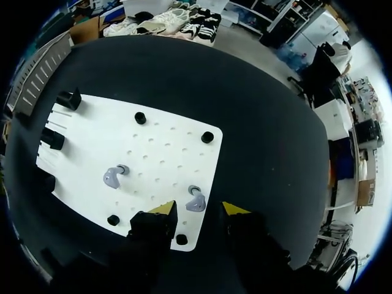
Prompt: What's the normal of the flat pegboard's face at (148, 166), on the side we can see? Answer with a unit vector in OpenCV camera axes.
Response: (0.20, -0.21, -0.96)

